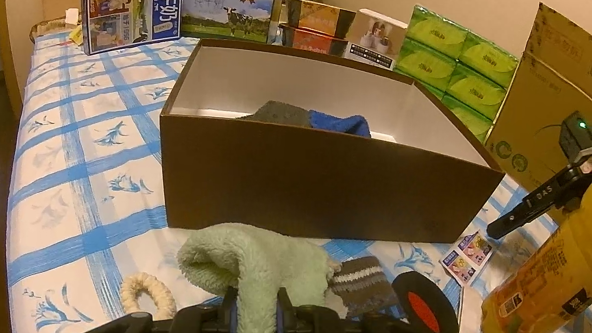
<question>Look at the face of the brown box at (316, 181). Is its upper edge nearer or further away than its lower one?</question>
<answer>nearer</answer>
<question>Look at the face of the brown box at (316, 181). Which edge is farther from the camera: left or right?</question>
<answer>right</answer>
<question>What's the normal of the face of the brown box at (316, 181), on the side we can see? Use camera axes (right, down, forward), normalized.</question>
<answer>[0.13, 0.61, -0.78]</answer>
